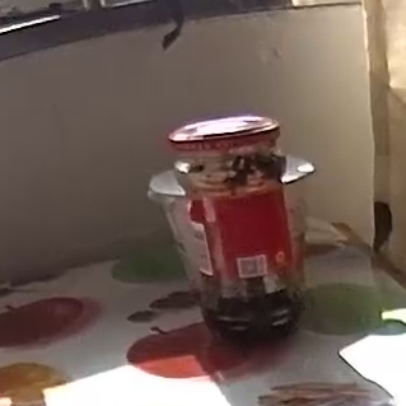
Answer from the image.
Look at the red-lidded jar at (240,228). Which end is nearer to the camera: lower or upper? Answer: upper
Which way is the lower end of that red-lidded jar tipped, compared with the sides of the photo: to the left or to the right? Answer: right
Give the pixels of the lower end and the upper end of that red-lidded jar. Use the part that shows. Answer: (260,340) and (218,117)
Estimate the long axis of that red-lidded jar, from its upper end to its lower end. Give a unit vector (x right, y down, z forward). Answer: [0.18, 0.95, 0.25]
